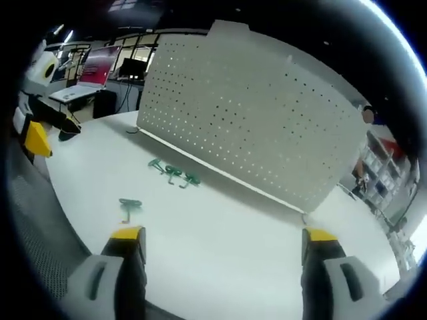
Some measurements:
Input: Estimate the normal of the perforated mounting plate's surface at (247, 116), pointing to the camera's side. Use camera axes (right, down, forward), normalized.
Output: x=-0.34, y=0.35, z=-0.87
